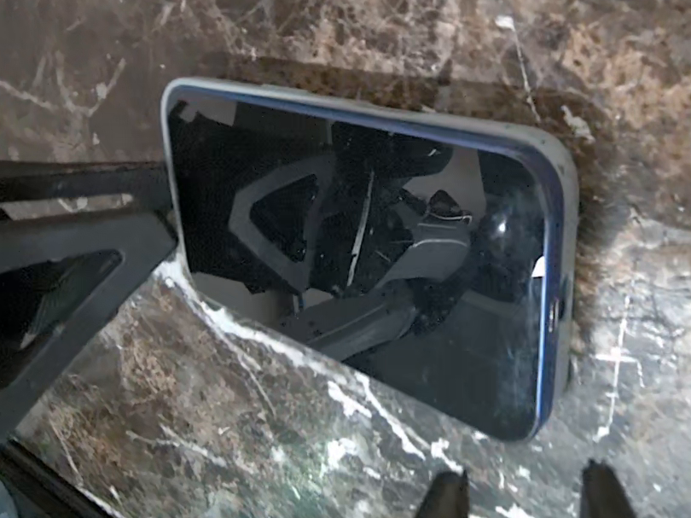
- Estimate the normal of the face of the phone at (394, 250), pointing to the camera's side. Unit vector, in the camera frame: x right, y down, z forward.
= (-0.70, 0.34, -0.62)
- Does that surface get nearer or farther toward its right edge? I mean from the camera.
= nearer
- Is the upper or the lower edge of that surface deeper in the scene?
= lower
